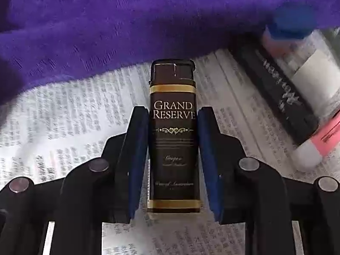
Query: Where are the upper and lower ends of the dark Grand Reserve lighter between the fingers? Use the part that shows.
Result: (172, 59) and (176, 213)
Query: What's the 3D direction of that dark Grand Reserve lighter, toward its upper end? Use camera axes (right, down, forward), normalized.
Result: [-0.02, -0.96, 0.29]
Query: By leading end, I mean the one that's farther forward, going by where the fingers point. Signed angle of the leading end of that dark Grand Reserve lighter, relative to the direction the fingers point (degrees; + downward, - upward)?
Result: -41
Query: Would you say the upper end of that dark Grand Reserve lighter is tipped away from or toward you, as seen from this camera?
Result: Away.
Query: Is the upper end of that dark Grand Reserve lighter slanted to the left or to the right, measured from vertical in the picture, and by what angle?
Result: Left by 2 deg.
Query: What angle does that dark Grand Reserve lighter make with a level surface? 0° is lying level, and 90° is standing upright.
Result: 0 deg.
